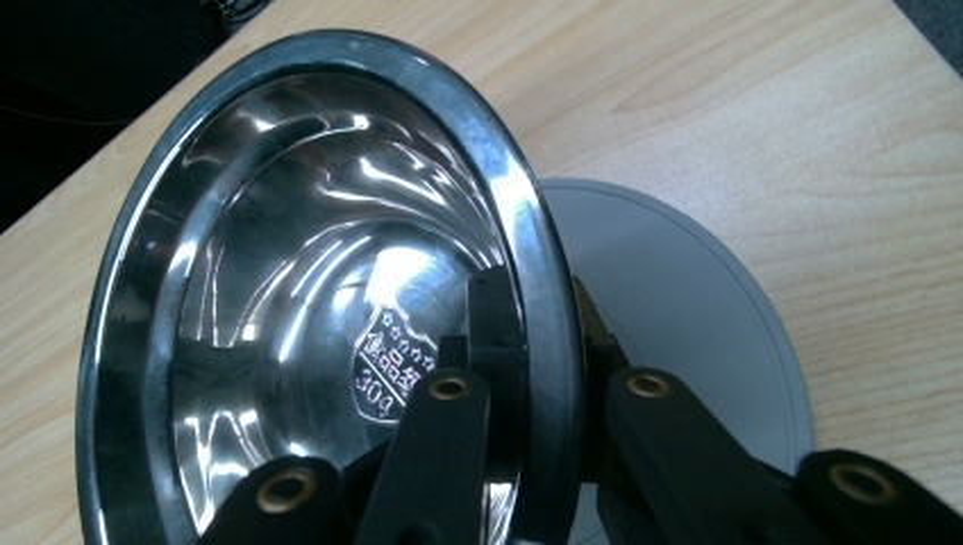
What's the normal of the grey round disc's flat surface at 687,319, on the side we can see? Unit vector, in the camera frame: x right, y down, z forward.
(-0.50, -0.20, -0.84)
